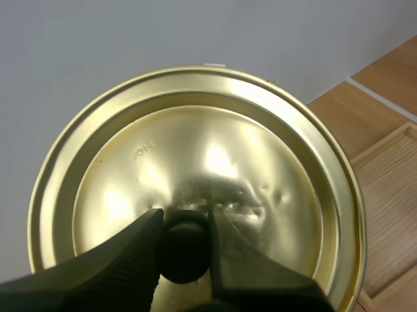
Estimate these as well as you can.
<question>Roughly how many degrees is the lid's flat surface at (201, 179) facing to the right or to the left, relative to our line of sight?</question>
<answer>left by 7°</answer>
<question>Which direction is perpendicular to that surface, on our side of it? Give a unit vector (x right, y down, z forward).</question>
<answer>[-0.09, -0.02, -1.00]</answer>
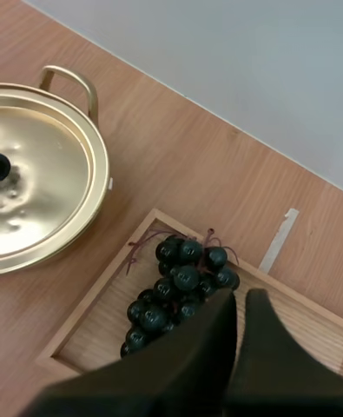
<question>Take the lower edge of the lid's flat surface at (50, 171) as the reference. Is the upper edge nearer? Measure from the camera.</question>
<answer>no</answer>
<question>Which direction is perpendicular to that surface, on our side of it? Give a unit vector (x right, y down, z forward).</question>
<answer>[0.06, -0.40, -0.91]</answer>
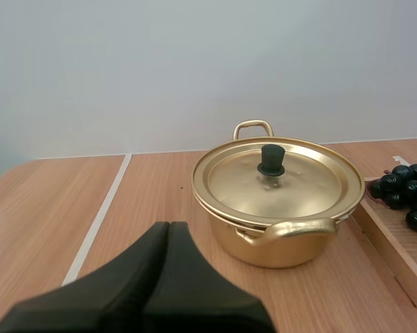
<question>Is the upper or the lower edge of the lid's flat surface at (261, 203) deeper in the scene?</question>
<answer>upper</answer>
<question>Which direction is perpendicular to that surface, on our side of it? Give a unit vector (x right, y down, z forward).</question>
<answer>[-0.06, -0.86, -0.51]</answer>
